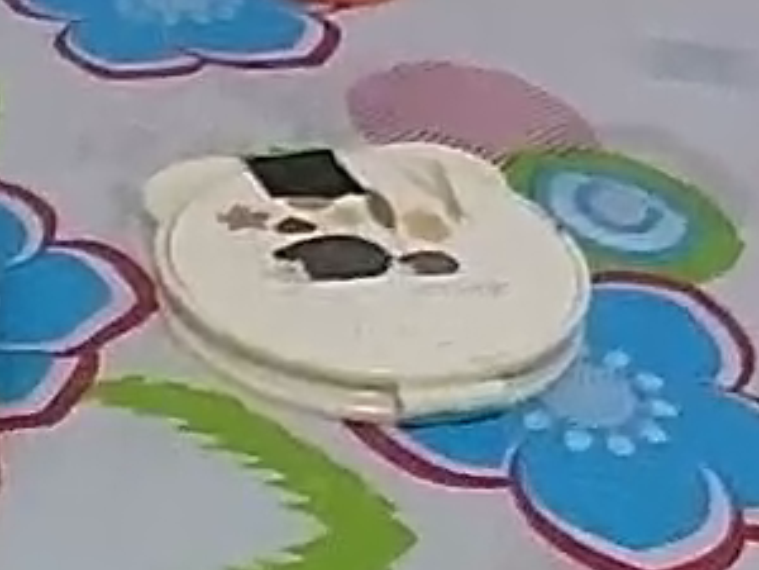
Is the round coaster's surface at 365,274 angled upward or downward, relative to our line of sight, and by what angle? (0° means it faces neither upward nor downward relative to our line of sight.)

upward by 58 degrees

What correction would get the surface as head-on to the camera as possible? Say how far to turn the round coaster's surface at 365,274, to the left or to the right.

turn it to the left by 7 degrees

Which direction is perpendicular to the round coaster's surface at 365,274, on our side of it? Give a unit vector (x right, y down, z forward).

x=0.08, y=-0.84, z=-0.53

